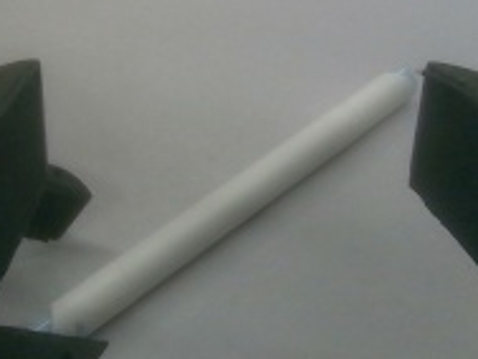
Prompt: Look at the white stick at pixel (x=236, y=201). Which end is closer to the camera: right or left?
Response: The left end

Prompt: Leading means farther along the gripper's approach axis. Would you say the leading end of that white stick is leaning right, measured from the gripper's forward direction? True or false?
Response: True

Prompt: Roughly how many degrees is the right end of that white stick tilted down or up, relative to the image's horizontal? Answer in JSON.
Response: {"direction": "up", "degrees": 35}

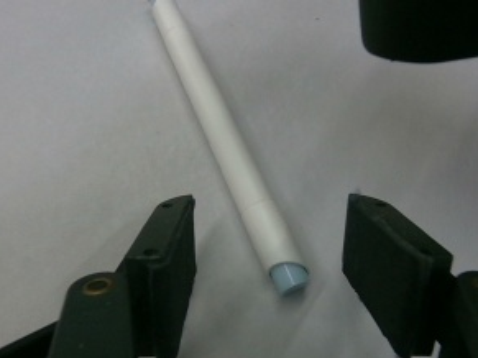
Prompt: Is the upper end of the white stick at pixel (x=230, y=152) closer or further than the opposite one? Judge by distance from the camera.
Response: Further

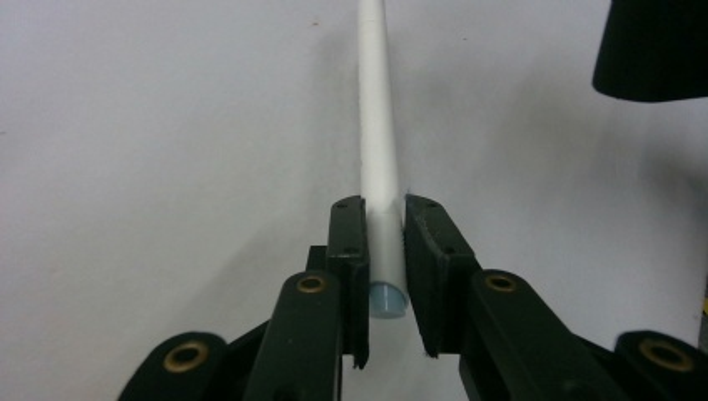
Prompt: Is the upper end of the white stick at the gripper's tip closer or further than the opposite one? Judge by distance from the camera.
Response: Further

